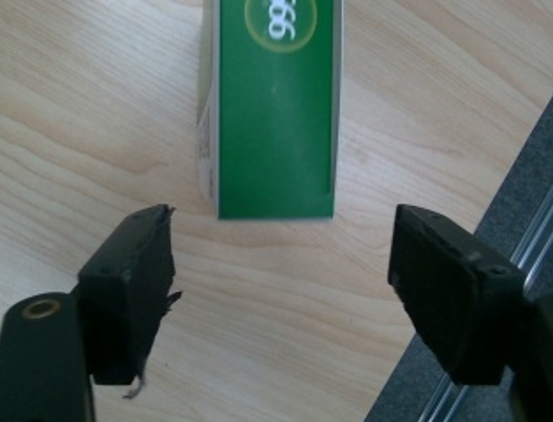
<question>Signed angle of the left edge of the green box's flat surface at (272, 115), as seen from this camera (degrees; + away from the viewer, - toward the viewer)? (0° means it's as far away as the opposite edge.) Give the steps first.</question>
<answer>Normal (right, down, forward): [0.11, 0.16, -0.98]
Result: -6</answer>
